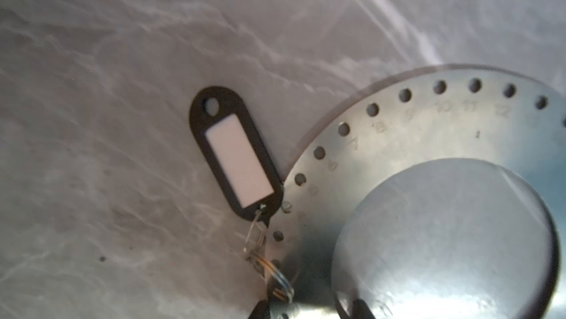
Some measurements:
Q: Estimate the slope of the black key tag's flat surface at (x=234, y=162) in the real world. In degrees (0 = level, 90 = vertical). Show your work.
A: Normal (right, down, forward): [-0.17, 0.09, -0.98]
Up: [-0.17, 0.11, -0.98]
Result: 1 deg
